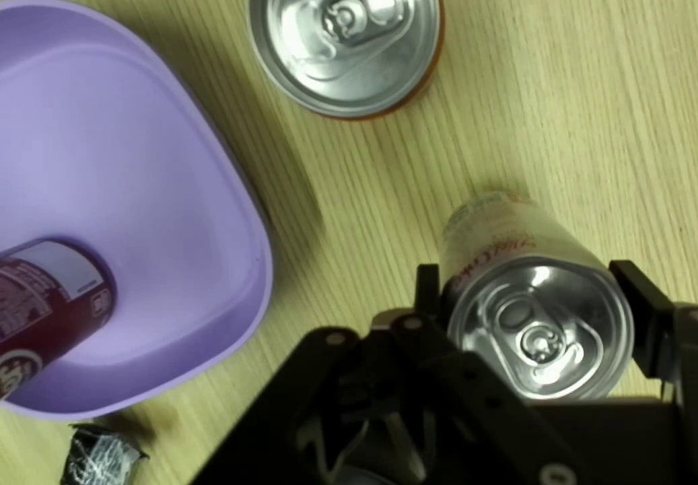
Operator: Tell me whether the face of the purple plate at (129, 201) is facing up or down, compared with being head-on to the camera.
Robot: Down
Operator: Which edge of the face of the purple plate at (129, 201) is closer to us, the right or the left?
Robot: Right
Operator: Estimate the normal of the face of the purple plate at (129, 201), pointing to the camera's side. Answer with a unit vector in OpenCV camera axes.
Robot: [-0.15, 0.29, -0.95]
